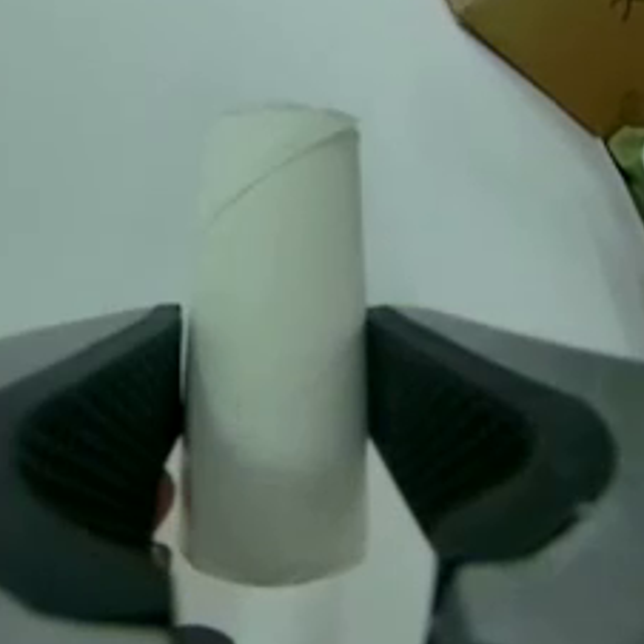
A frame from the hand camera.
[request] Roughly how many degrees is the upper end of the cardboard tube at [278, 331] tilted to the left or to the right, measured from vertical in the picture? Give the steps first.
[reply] Ends: upper [290, 108]; lower [264, 584]
Result: right by 3 deg
